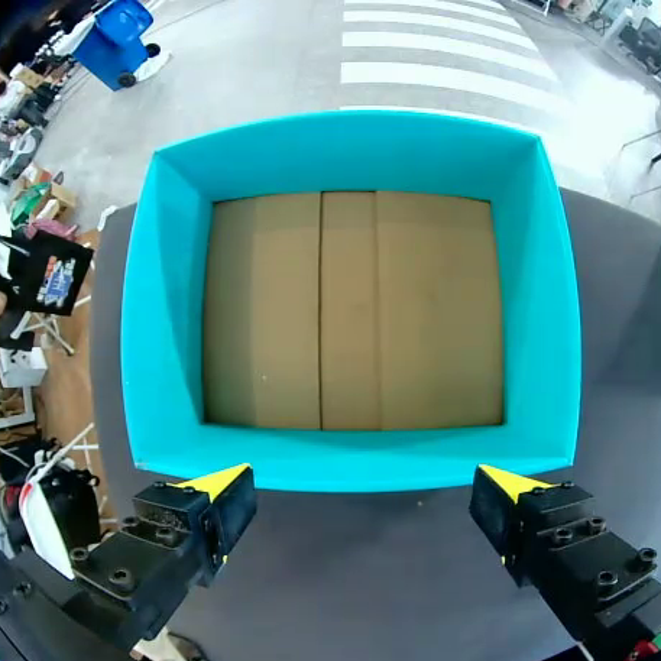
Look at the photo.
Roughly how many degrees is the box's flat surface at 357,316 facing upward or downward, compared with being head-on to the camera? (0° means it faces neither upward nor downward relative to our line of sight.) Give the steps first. Normal (right, down, forward): [-0.10, -0.07, -0.99]
Result: 7° upward
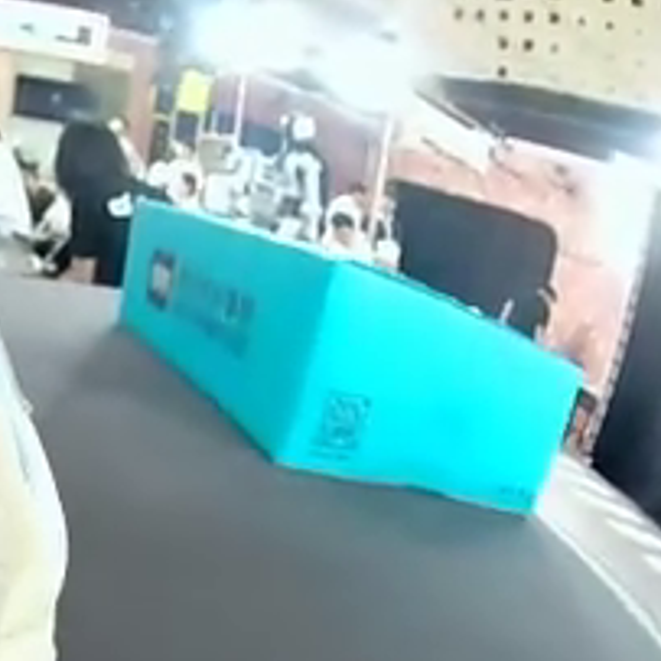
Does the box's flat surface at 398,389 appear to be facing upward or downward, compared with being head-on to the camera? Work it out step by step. Normal (right, down, forward): [0.53, 0.28, -0.80]
Result: Downward
